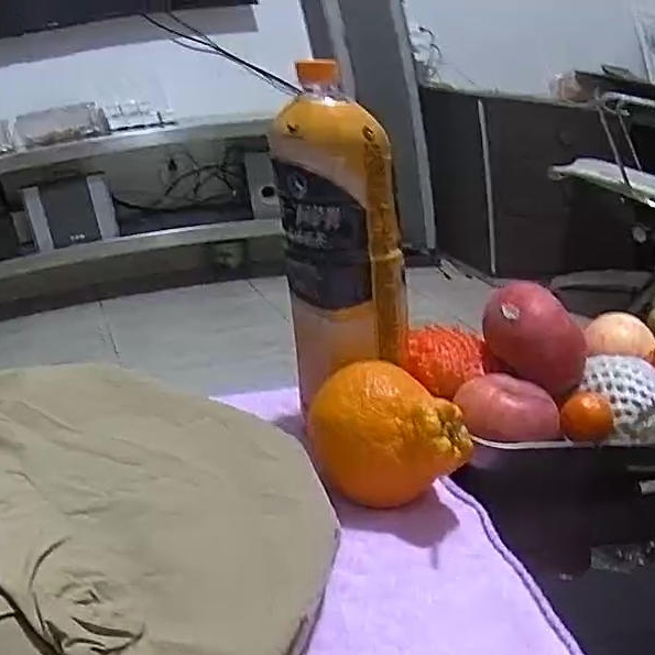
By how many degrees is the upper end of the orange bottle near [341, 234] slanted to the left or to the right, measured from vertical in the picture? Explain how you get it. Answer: Ends: upper [320, 59]; lower [347, 413]
Result: To the left by 4°.
